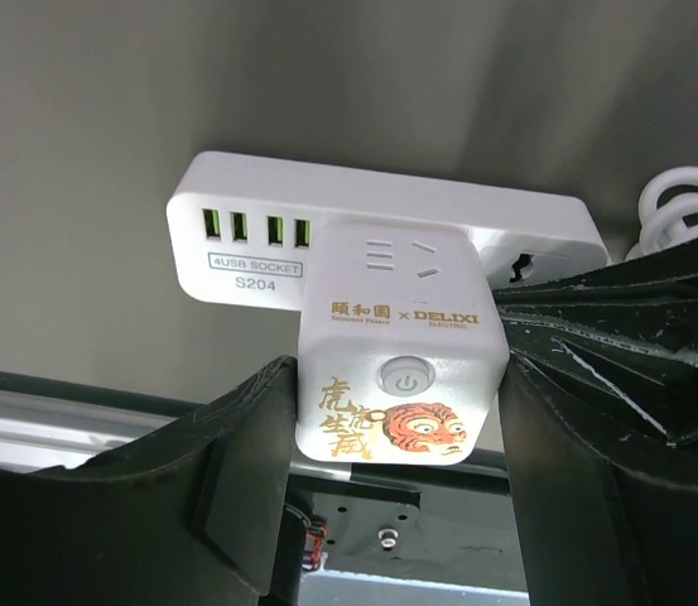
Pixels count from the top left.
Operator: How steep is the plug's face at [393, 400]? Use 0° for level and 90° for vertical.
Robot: 2°
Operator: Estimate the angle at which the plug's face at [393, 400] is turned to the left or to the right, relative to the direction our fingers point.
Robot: Right by 3°
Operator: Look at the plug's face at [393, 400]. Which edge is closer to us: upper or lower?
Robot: Upper
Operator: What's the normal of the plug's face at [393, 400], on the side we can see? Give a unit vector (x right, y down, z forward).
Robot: x=-0.05, y=0.54, z=-0.84
